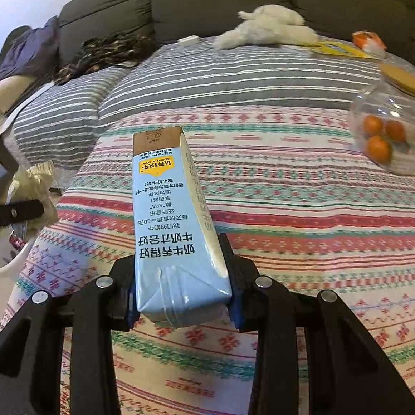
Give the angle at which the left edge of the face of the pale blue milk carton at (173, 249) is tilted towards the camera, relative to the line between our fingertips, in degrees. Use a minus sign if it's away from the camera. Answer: -4
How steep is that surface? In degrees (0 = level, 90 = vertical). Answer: 10 degrees
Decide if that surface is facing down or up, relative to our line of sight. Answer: Up
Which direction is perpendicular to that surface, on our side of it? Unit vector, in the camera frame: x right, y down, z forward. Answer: [0.02, -0.55, -0.84]
